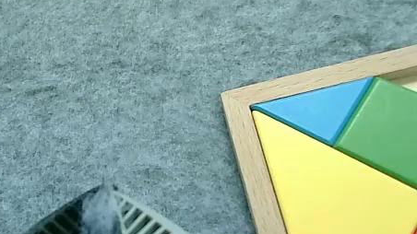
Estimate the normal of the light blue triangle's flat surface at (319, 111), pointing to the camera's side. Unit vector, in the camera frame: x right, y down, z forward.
x=-0.08, y=-0.44, z=-0.90
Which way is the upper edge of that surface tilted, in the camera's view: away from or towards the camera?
away
